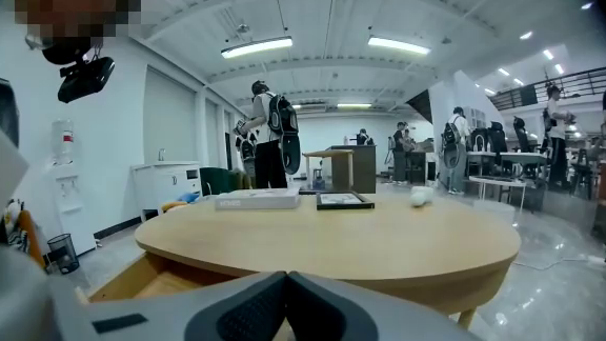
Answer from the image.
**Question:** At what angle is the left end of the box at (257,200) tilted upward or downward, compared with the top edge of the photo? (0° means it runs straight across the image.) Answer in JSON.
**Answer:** {"direction": "down", "degrees": 3}

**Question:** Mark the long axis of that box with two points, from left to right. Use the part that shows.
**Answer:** (213,201) and (299,198)

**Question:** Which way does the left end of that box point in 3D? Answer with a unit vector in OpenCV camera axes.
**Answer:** (-1.00, 0.06, 0.02)

